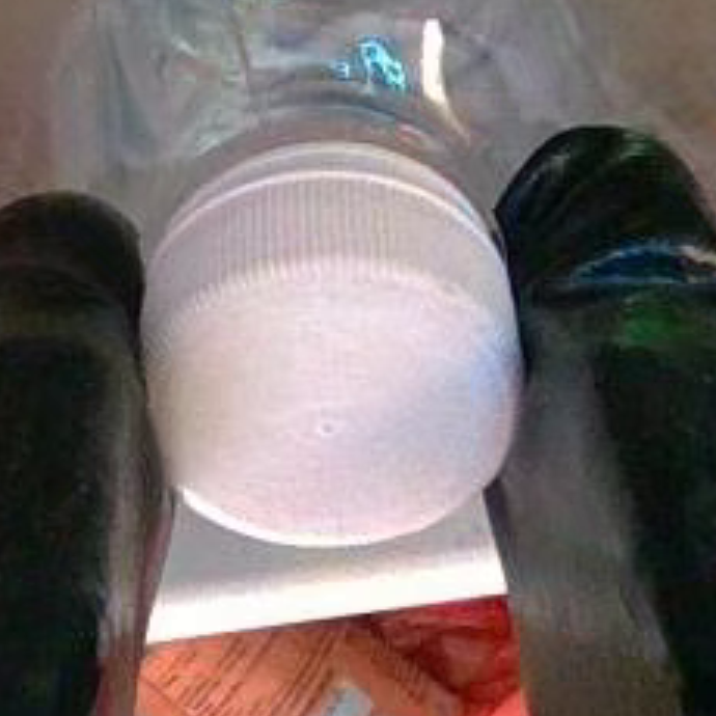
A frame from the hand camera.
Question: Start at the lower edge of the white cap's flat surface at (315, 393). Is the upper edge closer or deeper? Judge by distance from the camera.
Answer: Closer.

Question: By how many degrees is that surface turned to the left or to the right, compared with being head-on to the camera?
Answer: Left by 2°.

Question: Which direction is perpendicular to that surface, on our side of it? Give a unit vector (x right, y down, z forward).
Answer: [0.01, 0.42, -0.91]

